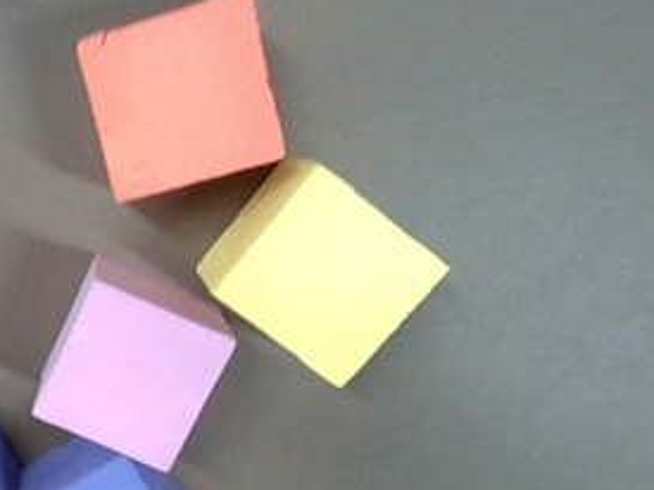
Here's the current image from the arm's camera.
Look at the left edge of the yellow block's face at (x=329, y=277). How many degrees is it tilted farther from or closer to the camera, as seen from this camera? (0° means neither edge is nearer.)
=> 11 deg closer to the camera
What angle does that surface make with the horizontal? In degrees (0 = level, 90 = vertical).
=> 2 deg
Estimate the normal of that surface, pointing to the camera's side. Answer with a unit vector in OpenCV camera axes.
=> (0.19, 0.15, -0.97)
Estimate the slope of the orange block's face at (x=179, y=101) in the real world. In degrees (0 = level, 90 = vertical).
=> 1 deg
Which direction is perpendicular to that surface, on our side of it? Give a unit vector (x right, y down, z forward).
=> (0.23, 0.16, -0.96)
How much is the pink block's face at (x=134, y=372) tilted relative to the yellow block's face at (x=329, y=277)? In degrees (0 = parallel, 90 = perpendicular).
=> 3 deg
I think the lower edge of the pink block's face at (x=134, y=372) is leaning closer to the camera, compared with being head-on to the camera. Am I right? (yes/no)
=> no
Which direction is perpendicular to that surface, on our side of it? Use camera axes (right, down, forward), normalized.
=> (0.24, 0.14, -0.96)
